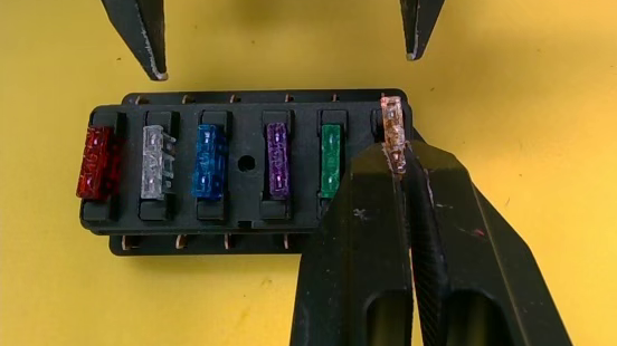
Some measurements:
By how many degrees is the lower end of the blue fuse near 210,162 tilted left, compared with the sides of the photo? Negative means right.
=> 2
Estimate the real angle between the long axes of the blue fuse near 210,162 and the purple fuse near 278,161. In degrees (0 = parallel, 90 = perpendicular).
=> 4°
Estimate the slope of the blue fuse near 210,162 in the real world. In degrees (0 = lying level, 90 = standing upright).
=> 2°
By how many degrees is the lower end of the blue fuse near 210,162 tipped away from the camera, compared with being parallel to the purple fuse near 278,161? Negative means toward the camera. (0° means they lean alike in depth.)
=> -3
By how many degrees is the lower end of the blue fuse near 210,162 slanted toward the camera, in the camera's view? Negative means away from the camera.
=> 10
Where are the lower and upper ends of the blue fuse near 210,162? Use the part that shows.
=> 208,200 and 211,124
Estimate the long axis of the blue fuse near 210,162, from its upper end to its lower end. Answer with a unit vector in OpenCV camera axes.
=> (0.03, 0.99, -0.15)
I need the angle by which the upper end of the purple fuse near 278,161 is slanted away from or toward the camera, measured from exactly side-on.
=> away by 7°
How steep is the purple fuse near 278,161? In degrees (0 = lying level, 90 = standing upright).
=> 1°
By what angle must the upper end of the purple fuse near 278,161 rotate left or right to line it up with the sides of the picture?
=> turn it right by 2°
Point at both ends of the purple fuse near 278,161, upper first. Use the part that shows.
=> 276,123 and 279,199
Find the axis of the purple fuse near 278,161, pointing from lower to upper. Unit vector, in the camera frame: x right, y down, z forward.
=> (-0.06, -0.99, 0.09)
